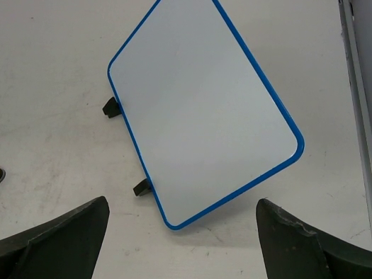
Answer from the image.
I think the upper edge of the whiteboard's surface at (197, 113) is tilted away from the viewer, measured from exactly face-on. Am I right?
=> Yes
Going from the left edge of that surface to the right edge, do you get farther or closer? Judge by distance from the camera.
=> Closer
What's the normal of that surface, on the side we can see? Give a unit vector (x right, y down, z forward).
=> x=-0.62, y=-0.10, z=-0.78
